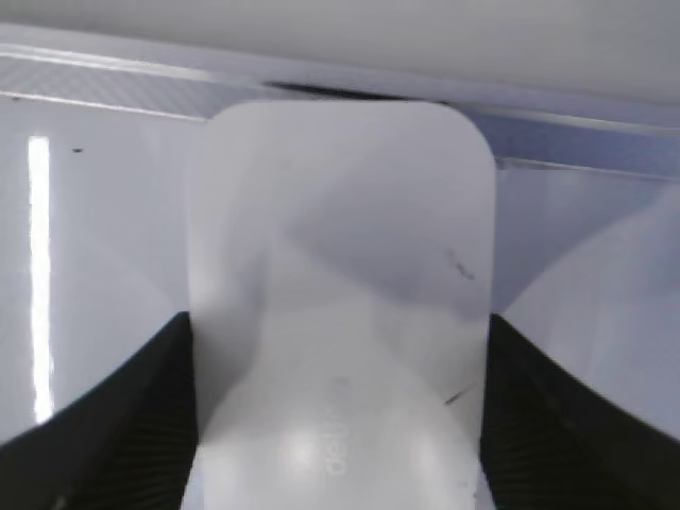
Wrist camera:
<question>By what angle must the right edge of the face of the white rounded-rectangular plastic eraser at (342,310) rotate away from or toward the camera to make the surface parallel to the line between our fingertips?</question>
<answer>turn it 3° away from the camera</answer>
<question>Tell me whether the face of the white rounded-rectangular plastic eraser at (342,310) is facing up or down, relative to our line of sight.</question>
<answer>down</answer>
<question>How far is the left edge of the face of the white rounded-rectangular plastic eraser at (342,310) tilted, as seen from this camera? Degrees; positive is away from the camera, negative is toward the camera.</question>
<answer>1</answer>
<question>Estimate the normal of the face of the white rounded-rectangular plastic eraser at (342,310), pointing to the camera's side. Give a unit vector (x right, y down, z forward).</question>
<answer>x=-0.02, y=0.20, z=-0.98</answer>
